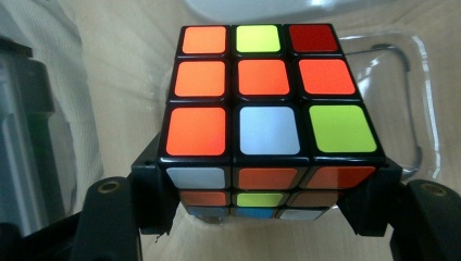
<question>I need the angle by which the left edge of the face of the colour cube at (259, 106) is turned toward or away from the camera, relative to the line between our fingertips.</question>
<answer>2 degrees away</answer>
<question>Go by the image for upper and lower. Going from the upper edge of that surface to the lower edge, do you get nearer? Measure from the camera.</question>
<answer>yes</answer>
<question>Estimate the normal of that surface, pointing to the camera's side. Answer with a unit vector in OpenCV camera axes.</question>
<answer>(-0.02, -0.49, -0.87)</answer>
